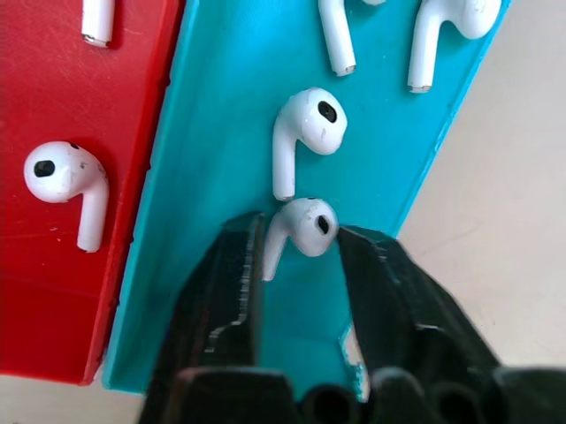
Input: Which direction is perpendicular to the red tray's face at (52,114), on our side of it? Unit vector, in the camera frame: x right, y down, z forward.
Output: [0.11, 0.34, -0.93]
